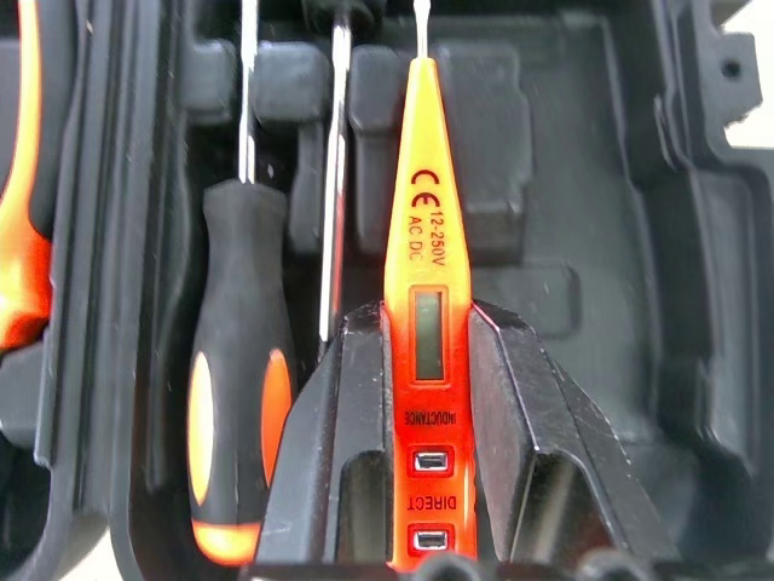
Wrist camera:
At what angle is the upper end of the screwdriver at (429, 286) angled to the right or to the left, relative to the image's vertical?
2 degrees left

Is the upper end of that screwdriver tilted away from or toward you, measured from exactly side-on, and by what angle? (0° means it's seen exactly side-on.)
12 degrees away

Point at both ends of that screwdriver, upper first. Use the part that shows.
(418, 0) and (437, 570)

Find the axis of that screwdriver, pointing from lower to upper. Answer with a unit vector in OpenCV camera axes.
(-0.02, -0.99, 0.14)

